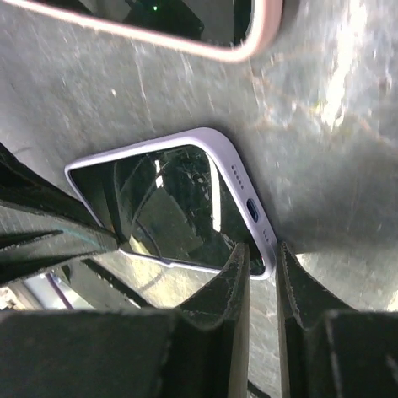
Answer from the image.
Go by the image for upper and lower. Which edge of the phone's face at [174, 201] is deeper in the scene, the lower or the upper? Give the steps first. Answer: Normal (right, down, forward): (-0.66, 0.51, -0.55)
Result: the lower edge
